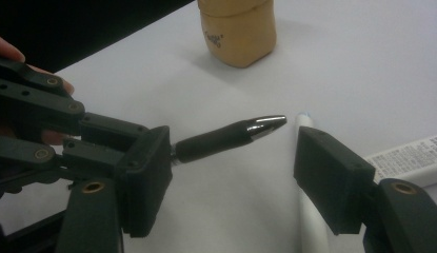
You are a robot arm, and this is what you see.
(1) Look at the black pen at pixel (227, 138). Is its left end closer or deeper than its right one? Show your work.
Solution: Ends: left (170, 157); right (286, 118)
Axis, right to left (right, down, forward): (-0.90, 0.32, 0.30)
Result: Deeper.
